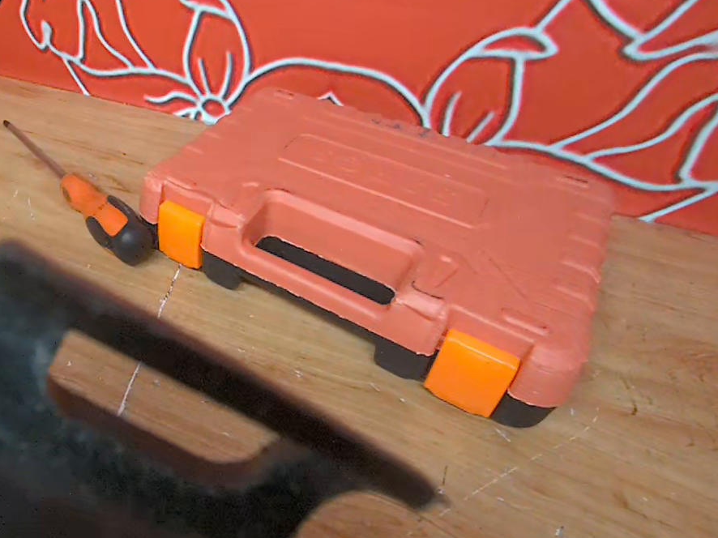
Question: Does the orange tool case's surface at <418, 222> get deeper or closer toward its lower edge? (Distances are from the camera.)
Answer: Closer.

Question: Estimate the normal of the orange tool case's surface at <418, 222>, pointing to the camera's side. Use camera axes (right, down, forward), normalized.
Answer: (0.21, -0.76, -0.62)

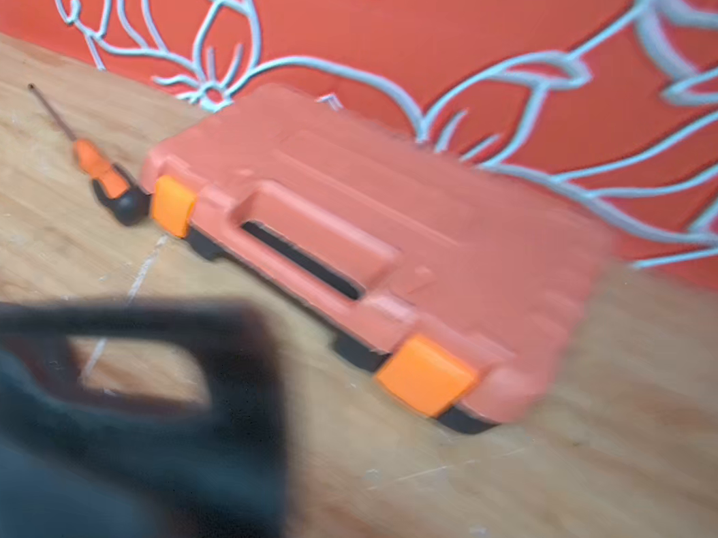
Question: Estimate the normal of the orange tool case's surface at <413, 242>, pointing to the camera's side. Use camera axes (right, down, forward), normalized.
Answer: (0.40, -0.69, -0.59)

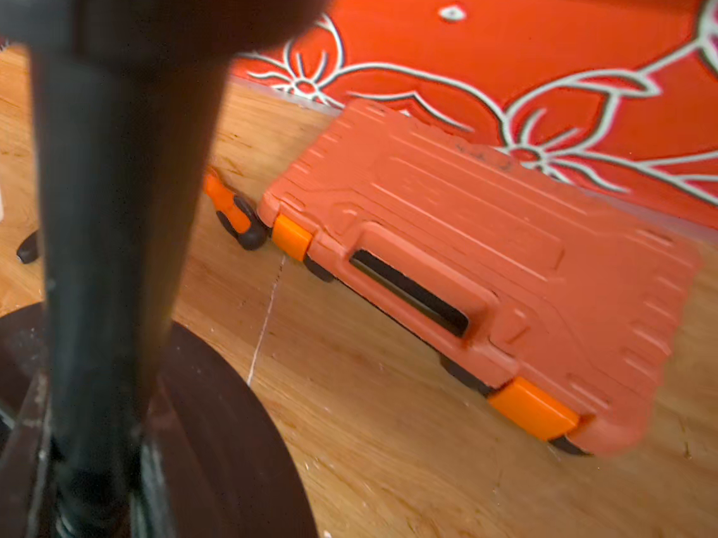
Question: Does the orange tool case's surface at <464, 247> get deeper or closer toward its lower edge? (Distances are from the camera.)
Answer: Closer.

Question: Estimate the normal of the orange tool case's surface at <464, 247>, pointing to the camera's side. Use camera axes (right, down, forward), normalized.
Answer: (0.27, -0.50, -0.82)

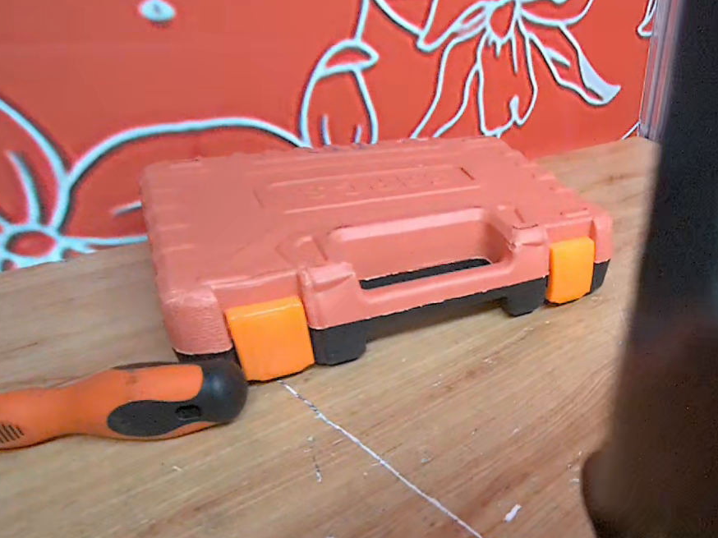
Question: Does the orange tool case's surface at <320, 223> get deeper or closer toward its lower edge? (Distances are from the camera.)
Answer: Closer.

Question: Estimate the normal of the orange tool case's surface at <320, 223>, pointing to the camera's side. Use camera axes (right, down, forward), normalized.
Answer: (-0.09, -0.88, -0.47)

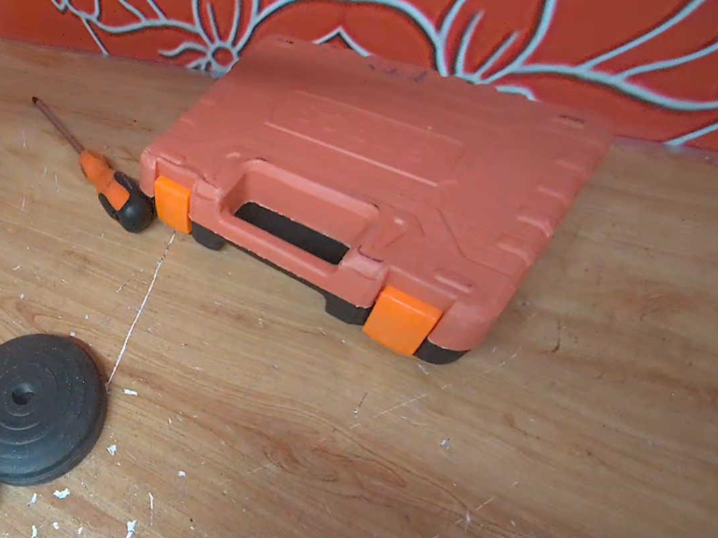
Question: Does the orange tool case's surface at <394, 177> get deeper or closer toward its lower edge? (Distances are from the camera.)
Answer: Closer.

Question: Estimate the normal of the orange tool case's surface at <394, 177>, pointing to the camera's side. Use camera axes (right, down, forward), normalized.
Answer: (0.22, -0.65, -0.73)

